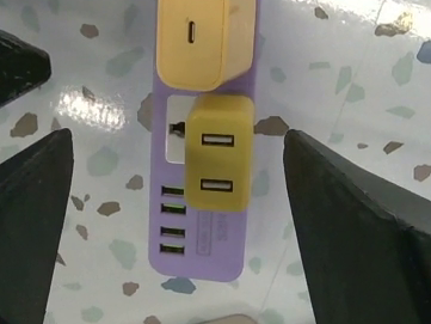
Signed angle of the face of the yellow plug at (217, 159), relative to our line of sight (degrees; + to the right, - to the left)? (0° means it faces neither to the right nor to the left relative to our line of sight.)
-7
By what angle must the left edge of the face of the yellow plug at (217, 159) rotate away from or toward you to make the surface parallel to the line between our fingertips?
turn it 11° toward me
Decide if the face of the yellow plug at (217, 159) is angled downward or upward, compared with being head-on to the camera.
downward
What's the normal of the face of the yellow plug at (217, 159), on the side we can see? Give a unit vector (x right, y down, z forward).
x=-0.12, y=0.27, z=-0.96
